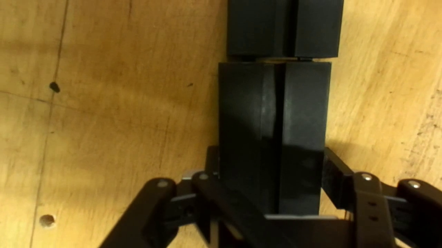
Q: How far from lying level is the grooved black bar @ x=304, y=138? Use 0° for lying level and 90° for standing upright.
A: 2 deg.
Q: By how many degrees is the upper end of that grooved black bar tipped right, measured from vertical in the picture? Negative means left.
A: 5
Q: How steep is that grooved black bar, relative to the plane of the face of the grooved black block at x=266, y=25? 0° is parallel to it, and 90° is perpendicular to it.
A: 1 deg.
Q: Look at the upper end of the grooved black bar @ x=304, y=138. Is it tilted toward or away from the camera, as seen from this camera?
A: Toward the camera.
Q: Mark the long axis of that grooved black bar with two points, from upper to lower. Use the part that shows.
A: x=311, y=62 and x=298, y=216
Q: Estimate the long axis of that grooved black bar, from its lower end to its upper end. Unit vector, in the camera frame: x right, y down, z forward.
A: [0.00, -0.97, -0.23]
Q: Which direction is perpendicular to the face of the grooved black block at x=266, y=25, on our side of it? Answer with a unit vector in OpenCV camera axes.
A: [-0.04, 0.21, -0.98]
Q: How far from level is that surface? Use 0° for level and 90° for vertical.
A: 5 deg.
